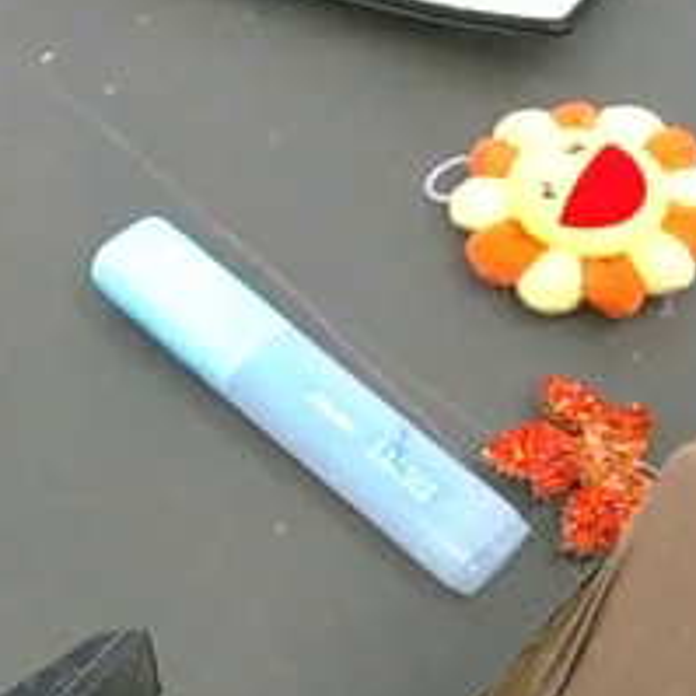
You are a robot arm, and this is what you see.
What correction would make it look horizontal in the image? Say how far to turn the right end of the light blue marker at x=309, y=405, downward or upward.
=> turn it 39 degrees up
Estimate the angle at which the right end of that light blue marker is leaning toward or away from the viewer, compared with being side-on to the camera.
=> 20 degrees toward
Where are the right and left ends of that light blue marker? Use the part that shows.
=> x=504, y=565 and x=107, y=240
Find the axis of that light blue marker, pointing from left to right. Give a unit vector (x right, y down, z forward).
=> x=0.74, y=0.59, z=-0.33
